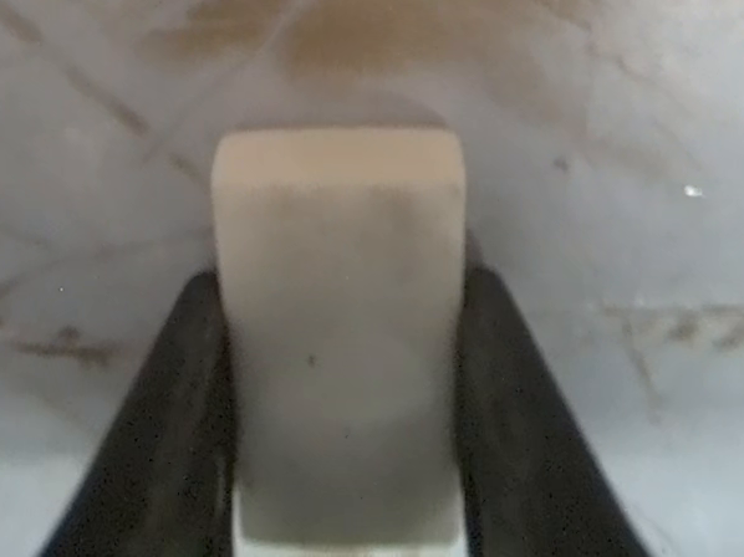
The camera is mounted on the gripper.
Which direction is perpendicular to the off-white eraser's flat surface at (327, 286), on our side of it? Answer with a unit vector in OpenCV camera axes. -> [0.08, 0.43, -0.90]
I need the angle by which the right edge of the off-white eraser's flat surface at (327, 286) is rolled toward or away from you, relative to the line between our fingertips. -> 4 degrees away
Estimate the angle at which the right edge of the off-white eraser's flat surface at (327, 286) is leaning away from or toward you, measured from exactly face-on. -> 2 degrees away
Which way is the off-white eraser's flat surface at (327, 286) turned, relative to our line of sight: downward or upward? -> down
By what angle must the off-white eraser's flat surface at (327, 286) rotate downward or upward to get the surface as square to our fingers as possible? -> turn it 27 degrees down
